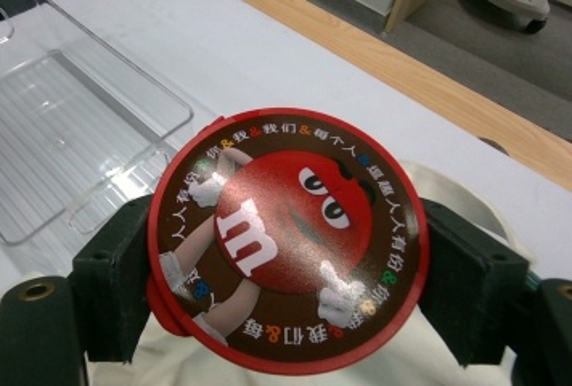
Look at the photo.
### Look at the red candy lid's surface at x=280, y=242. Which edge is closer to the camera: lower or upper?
Lower.

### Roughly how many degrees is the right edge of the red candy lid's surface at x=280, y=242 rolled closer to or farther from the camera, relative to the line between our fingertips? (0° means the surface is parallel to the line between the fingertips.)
0 degrees.

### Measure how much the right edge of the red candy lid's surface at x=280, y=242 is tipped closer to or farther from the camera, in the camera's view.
Farther by 5 degrees.

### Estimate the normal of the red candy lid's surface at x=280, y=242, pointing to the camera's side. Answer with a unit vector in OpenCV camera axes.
x=0.10, y=-0.29, z=-0.95

